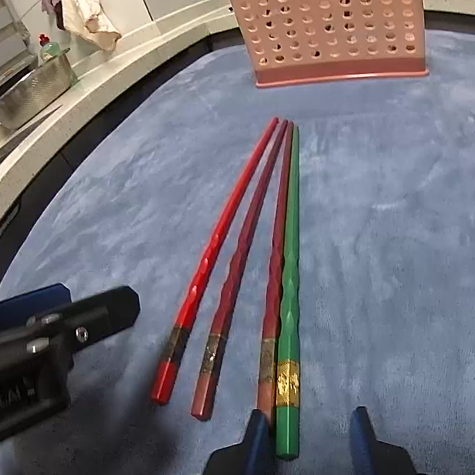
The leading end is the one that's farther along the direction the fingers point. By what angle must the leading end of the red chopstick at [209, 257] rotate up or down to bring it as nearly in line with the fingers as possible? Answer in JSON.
{"turn": "down", "degrees": 50}

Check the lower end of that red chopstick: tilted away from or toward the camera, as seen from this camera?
toward

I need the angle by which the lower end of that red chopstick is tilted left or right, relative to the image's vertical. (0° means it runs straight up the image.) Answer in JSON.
{"direction": "left", "degrees": 23}

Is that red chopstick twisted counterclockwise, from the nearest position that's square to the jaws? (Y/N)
N

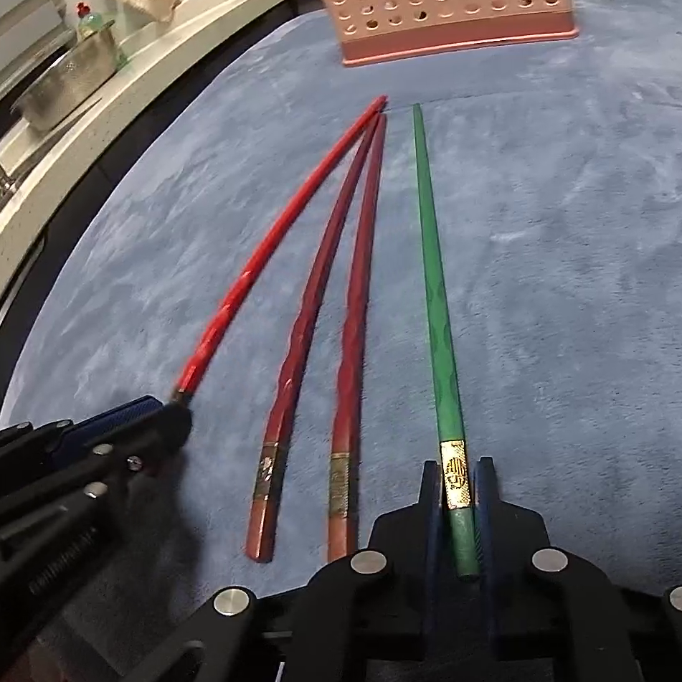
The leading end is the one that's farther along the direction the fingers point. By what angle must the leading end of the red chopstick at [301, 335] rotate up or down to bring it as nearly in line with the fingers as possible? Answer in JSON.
{"turn": "down", "degrees": 47}

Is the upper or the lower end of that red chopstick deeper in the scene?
upper

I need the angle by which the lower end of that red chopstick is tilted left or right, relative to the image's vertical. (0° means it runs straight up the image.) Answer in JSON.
{"direction": "left", "degrees": 15}

